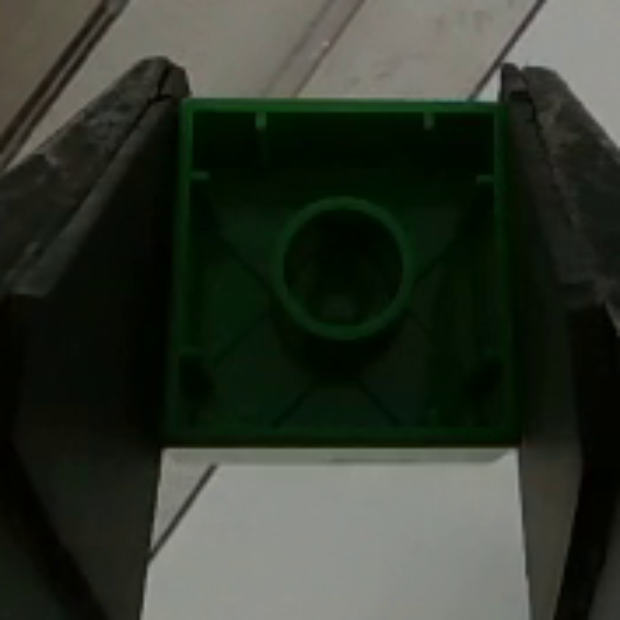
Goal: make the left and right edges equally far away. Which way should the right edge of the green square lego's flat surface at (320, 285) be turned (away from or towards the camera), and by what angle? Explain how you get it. Normal (right, down, forward): [-0.04, -0.23, -0.97]
Result: turn it away from the camera by 2 deg
